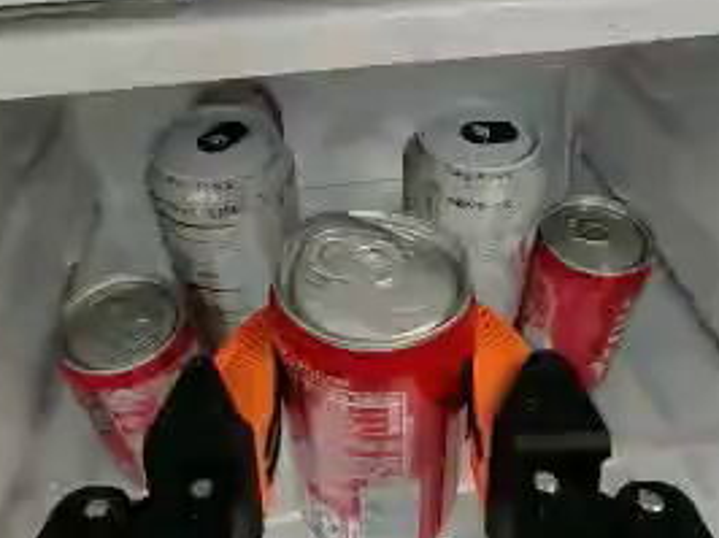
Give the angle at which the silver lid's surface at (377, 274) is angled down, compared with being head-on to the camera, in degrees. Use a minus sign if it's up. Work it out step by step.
Normal (right, down, forward): x=0.04, y=-0.68, z=-0.73
Result: -43
